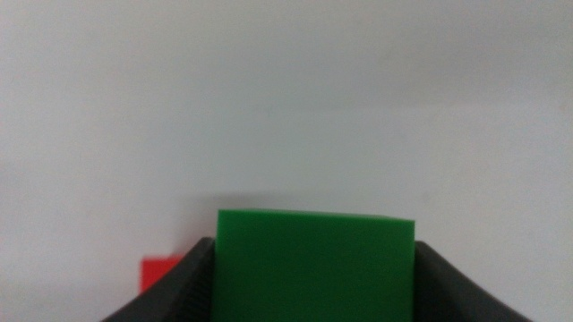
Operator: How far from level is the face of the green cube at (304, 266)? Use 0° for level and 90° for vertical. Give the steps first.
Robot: Normal (right, down, forward): [-0.01, -0.20, -0.98]
Up: [-0.05, -0.27, -0.96]
Result: 5 degrees
